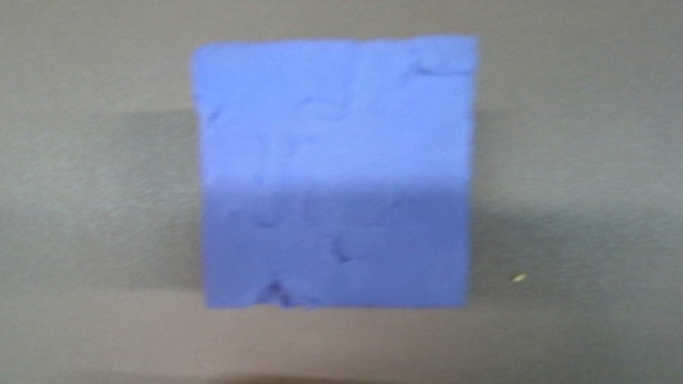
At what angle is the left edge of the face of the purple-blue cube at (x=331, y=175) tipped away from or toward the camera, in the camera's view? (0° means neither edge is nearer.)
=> 3 degrees toward
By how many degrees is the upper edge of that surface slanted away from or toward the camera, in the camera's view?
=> 6 degrees away
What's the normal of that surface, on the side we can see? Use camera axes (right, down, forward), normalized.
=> (0.07, -0.07, -0.99)
